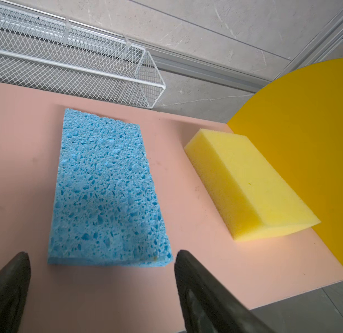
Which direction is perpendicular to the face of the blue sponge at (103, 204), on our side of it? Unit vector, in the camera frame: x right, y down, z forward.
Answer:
x=0.49, y=-0.61, z=-0.62
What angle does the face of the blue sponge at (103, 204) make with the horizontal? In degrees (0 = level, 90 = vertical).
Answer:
3 degrees
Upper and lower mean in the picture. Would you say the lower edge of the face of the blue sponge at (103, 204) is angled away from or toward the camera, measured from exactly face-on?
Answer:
toward
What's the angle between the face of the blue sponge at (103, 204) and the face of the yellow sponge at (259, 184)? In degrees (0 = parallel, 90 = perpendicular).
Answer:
2 degrees
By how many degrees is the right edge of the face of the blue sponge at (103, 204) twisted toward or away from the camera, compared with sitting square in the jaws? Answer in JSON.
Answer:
{"direction": "away", "degrees": 14}
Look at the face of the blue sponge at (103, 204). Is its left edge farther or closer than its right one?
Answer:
closer
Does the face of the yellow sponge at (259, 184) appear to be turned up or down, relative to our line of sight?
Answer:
up
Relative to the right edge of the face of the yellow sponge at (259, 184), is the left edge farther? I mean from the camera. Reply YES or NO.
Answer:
NO
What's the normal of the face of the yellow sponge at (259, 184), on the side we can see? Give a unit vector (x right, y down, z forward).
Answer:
x=0.52, y=-0.60, z=-0.61
